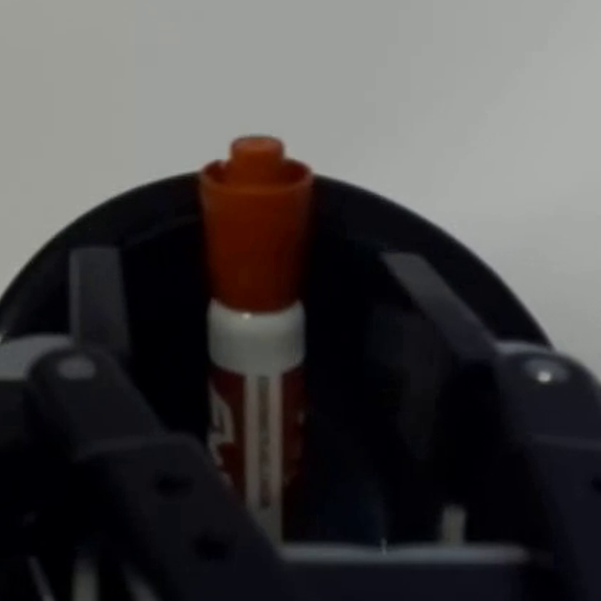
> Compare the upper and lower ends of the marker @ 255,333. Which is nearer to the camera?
upper
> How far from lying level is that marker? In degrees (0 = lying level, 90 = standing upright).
42°
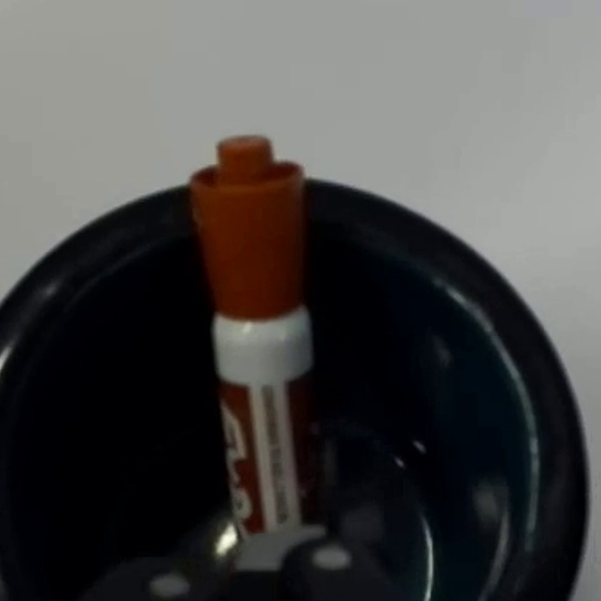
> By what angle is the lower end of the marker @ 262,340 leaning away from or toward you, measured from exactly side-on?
23° away
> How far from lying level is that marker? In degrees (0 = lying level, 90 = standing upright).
46°
